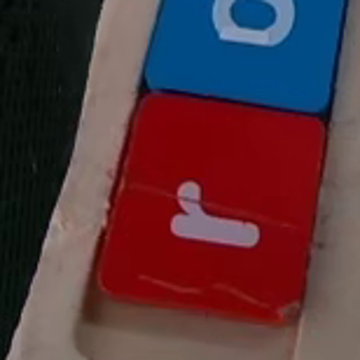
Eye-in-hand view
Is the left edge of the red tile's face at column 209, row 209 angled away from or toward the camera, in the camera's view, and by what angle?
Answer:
away by 1°
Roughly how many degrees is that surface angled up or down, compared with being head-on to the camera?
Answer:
up by 12°
